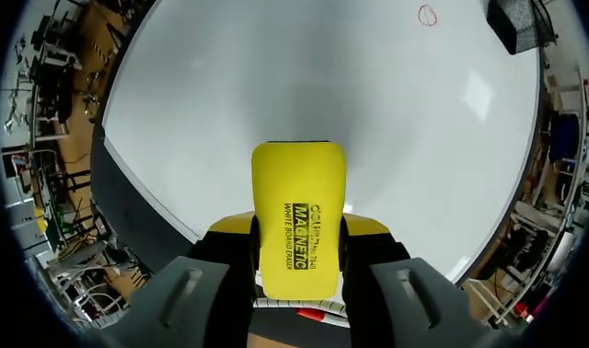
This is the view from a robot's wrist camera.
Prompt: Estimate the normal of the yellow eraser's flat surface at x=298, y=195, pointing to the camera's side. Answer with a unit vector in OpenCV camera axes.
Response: [0.01, 0.07, -1.00]

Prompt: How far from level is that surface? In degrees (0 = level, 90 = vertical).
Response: 13°.

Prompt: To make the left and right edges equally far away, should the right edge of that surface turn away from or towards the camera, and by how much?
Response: Turn it 2° towards the camera.

